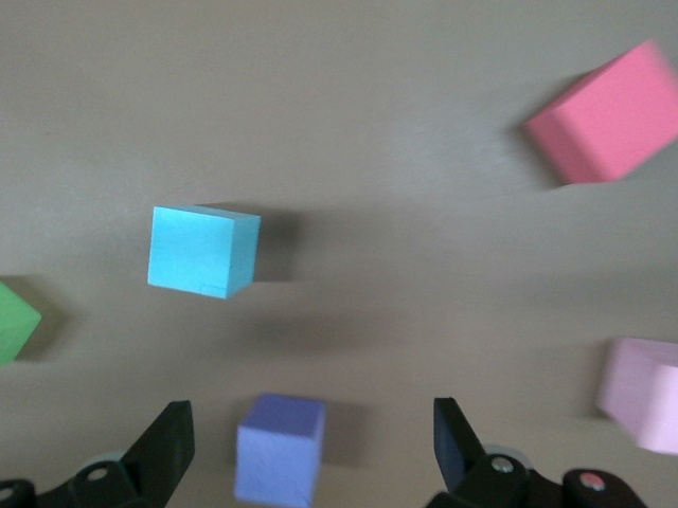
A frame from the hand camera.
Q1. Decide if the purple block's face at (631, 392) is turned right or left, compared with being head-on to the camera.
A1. Left

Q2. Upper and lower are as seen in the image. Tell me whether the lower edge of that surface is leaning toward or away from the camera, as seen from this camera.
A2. Toward

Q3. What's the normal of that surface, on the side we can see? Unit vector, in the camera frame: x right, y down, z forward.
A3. [-0.99, -0.15, 0.08]

